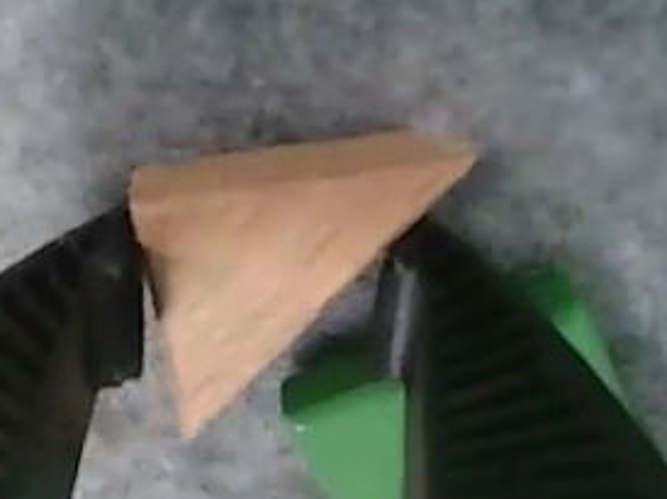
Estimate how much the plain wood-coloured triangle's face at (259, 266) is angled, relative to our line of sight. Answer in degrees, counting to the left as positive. -3
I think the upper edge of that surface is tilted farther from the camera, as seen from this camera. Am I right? No.
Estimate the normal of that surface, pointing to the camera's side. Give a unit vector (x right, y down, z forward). x=0.11, y=0.57, z=-0.82
